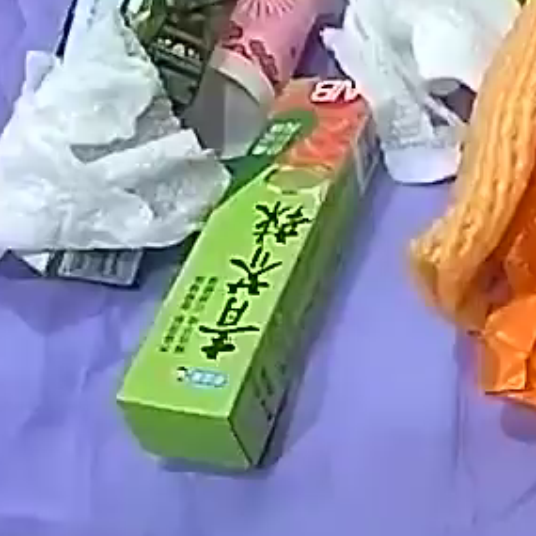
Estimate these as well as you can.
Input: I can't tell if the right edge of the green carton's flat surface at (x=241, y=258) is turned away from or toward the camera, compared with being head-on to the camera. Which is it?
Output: Toward.
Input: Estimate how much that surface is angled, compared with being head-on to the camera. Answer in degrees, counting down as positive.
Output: -46
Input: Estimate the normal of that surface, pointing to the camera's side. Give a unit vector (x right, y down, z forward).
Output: [-0.29, -0.67, -0.68]
